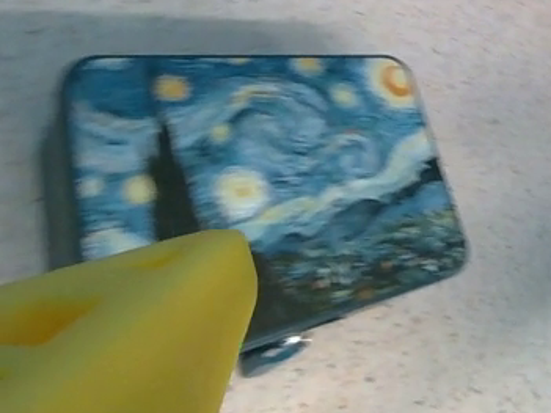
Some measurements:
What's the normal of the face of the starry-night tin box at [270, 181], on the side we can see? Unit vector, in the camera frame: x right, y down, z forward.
x=0.37, y=-0.30, z=-0.88
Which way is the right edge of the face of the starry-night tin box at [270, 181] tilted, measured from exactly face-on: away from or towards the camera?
away from the camera
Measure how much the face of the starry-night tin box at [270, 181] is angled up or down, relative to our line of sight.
up by 21°
